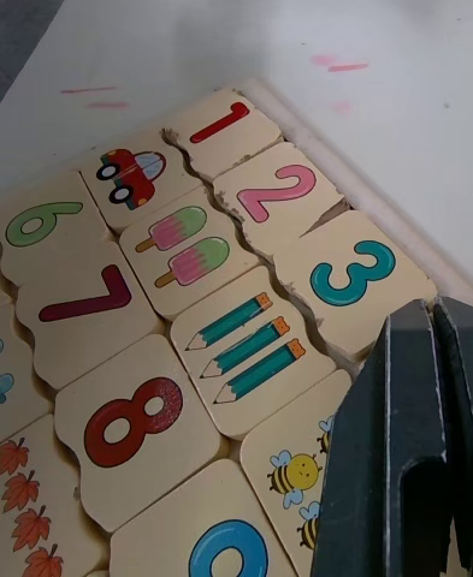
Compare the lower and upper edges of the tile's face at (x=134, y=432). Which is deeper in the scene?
the upper edge

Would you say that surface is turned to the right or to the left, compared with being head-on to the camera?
to the left

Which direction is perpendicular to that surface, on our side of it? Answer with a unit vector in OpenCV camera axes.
x=-0.35, y=-0.51, z=-0.78

